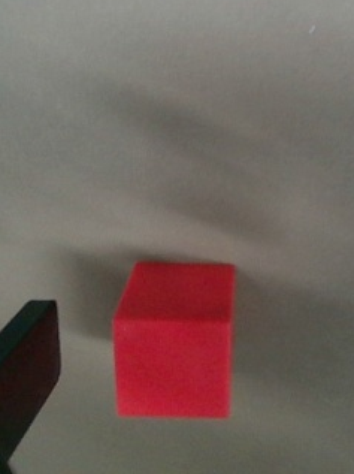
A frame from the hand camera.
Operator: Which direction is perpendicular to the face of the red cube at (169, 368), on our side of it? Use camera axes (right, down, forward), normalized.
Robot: (-0.14, 0.42, -0.90)
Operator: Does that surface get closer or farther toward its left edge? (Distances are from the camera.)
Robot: farther
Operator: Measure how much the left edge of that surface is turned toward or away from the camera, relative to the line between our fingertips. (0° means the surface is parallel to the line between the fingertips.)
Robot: 0°
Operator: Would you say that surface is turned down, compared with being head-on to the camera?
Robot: yes
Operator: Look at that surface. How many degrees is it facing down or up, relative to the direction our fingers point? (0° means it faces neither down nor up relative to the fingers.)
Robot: 9° down
